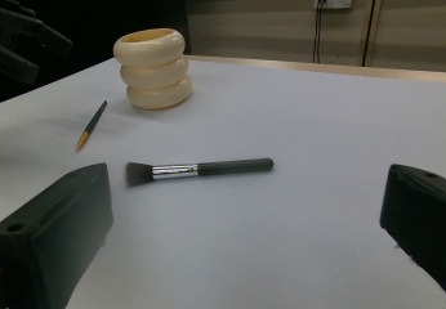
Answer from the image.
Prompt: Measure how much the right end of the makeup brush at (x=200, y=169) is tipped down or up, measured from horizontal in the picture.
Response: up by 4 degrees

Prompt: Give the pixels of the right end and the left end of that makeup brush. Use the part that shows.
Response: (x=272, y=164) and (x=126, y=174)

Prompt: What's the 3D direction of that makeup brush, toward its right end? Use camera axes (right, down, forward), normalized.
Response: x=1.00, y=-0.07, z=-0.06

